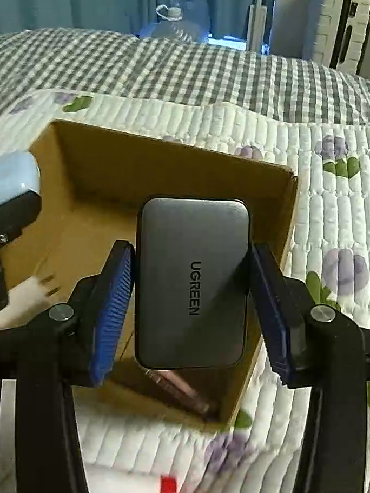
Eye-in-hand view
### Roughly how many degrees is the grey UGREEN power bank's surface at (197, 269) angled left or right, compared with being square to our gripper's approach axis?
Right by 12°

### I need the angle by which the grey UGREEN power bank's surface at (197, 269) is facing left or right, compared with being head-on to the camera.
Right by 11°

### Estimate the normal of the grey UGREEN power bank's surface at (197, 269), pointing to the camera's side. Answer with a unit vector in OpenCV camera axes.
[0.15, -0.16, -0.98]

